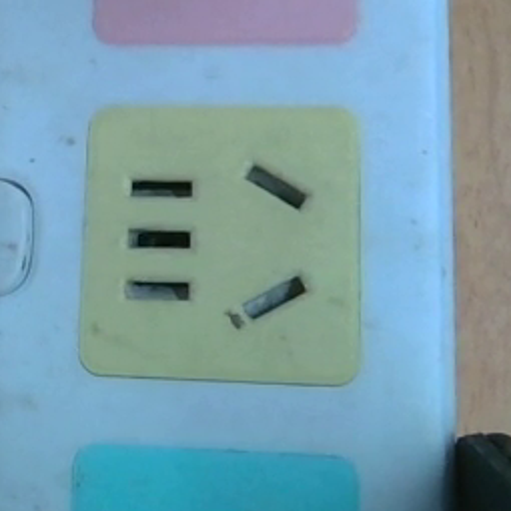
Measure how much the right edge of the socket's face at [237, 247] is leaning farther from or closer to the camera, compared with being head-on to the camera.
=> farther by 2 degrees
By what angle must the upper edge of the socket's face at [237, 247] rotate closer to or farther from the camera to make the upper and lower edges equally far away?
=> turn it closer to the camera by 5 degrees
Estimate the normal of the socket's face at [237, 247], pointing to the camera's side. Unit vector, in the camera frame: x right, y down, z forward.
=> [0.05, -0.08, -1.00]
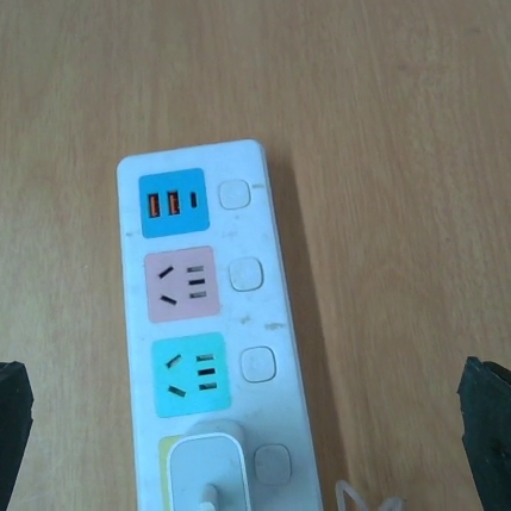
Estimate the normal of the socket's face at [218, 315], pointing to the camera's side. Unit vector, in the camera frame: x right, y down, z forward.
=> [0.00, -0.23, -0.97]
